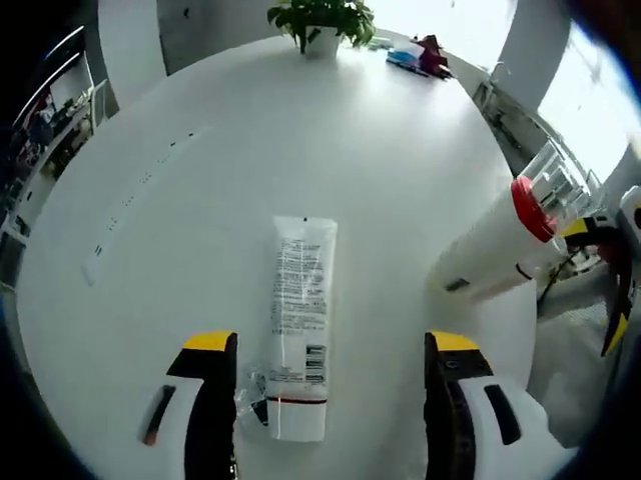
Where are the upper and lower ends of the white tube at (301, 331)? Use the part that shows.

(307, 218) and (299, 441)

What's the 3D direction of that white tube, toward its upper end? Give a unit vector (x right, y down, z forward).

(0.01, -0.81, 0.59)

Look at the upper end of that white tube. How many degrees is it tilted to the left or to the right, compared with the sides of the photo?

2 degrees right.

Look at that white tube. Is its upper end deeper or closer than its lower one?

Deeper.

